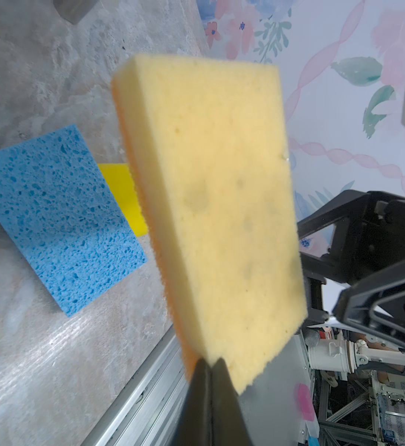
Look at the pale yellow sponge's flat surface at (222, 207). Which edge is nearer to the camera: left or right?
Left

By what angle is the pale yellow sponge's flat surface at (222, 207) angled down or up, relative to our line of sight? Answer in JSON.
{"direction": "up", "degrees": 3}

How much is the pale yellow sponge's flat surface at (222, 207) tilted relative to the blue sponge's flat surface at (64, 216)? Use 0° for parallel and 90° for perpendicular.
6 degrees

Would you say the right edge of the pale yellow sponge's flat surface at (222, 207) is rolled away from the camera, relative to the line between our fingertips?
Yes

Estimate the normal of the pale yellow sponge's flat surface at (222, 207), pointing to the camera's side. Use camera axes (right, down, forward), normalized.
[0.64, 0.01, -0.77]

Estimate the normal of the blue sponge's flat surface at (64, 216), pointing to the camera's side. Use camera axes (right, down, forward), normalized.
[0.56, 0.03, -0.83]

